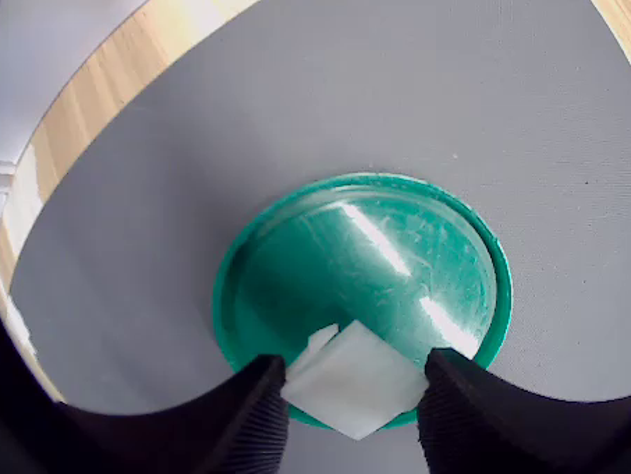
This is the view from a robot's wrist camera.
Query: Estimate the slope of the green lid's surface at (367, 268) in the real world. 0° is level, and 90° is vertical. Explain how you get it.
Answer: Normal (right, down, forward): (-0.03, 0.14, -0.99)
Up: (-0.03, 0.10, -0.99)
Result: 2°
